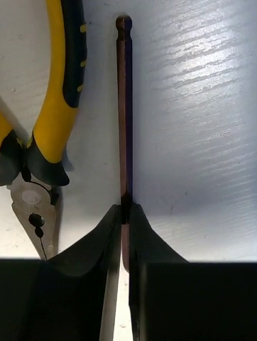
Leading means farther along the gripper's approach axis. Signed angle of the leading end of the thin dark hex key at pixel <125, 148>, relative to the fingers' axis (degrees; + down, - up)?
-72
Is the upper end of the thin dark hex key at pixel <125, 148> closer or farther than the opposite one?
Closer
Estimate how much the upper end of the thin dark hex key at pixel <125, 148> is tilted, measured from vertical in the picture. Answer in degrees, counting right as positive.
0
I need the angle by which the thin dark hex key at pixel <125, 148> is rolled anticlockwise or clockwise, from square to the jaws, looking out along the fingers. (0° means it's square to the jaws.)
1° clockwise
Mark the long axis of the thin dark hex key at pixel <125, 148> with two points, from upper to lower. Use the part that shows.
<125, 15> and <126, 270>
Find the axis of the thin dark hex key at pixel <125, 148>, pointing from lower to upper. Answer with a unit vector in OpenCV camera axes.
x=0.00, y=-0.85, z=-0.53
